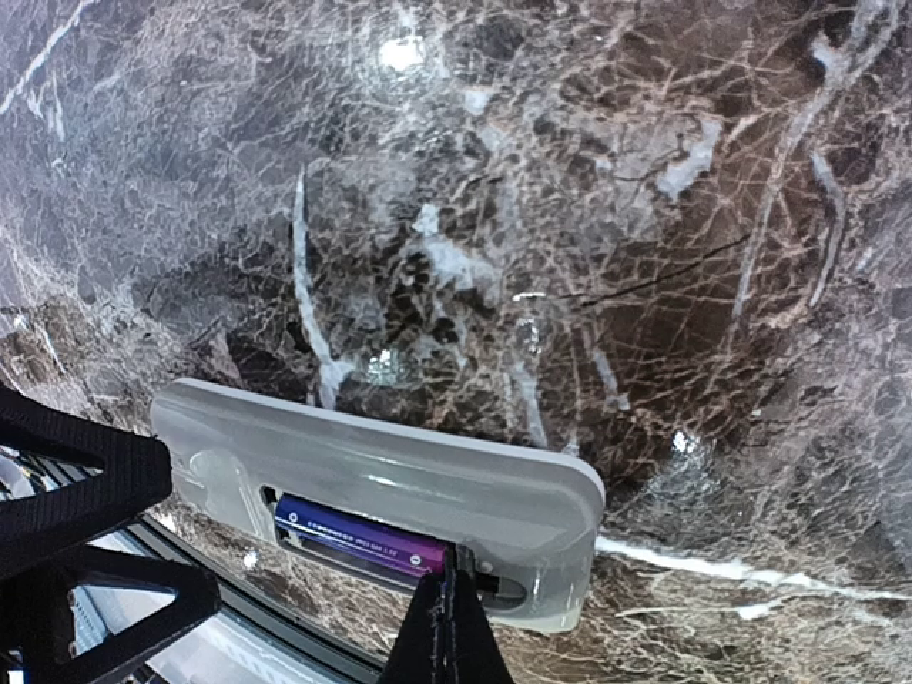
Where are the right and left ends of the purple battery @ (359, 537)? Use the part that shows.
(444, 563) and (276, 507)
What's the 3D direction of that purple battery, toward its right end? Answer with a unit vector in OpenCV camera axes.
[0.95, 0.16, -0.26]
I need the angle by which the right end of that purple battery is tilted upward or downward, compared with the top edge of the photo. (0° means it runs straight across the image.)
18° down
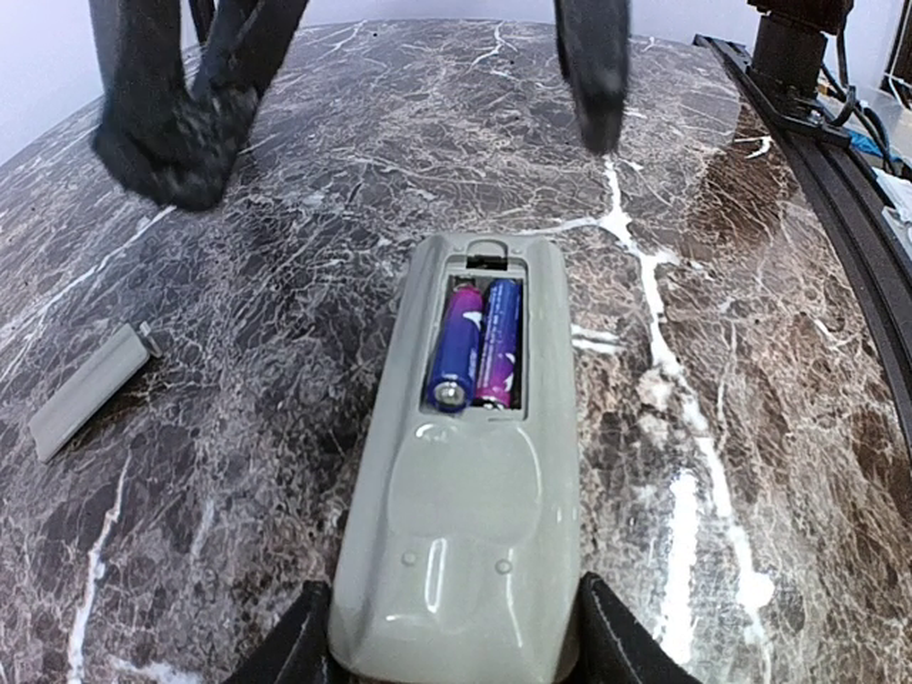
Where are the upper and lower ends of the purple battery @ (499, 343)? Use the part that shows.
(506, 280) and (492, 407)
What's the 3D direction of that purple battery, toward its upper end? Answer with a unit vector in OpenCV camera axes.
[0.14, -0.74, 0.66]
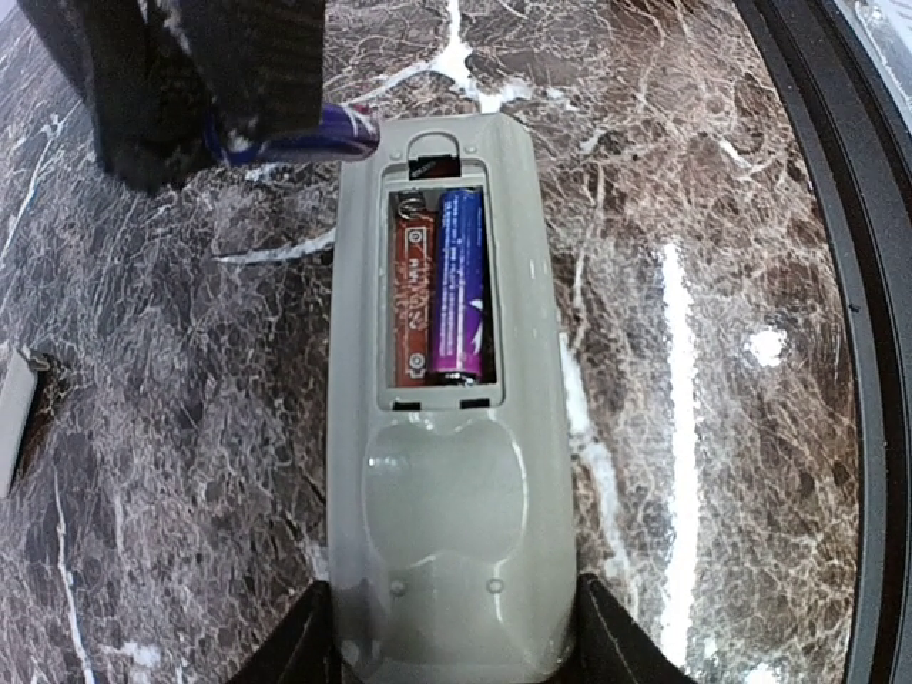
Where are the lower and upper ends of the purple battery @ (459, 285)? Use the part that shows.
(458, 382) and (460, 188)
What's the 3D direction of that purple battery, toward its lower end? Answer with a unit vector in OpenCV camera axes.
[-0.02, 0.96, -0.29]
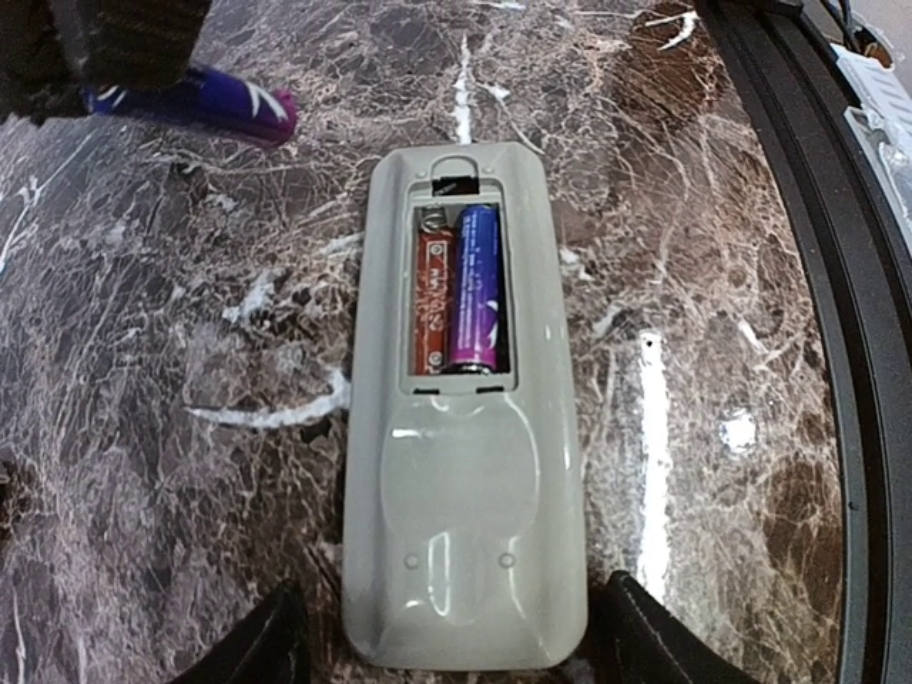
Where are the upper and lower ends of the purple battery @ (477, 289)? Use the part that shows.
(482, 205) and (471, 373)
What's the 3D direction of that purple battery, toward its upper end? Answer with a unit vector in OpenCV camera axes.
[0.08, -0.89, 0.44]
